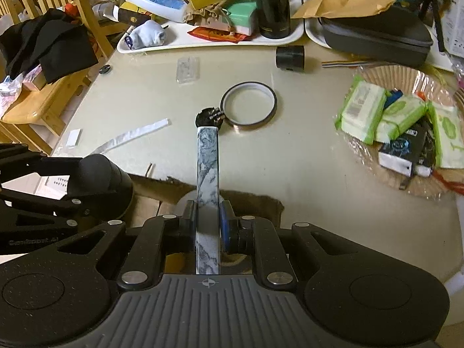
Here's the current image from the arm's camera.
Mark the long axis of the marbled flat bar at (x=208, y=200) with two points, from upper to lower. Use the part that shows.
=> (x=208, y=126) and (x=208, y=274)
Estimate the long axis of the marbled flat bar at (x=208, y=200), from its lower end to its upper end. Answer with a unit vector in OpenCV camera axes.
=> (-0.05, -0.90, 0.43)
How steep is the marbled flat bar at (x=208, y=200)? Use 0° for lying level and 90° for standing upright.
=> 0 deg
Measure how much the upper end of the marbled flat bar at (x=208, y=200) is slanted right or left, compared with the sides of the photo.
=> 0 deg
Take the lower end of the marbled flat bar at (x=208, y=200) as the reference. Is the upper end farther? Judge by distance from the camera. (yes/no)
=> yes
